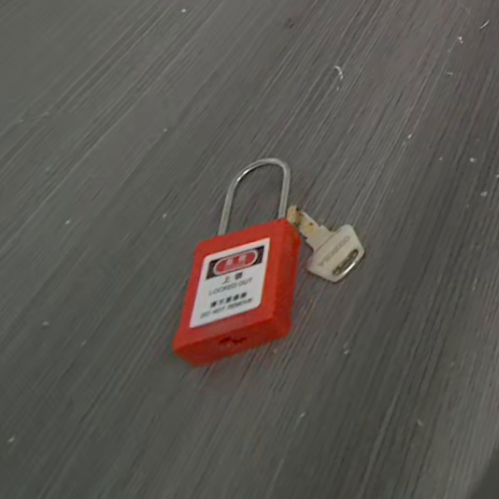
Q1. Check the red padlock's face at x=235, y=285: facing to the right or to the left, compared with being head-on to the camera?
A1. left

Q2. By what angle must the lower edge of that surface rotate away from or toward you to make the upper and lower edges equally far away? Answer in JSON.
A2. {"turn": "away", "degrees": 29}

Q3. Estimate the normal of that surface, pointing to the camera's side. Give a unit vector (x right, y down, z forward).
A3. x=-0.41, y=-0.48, z=-0.78

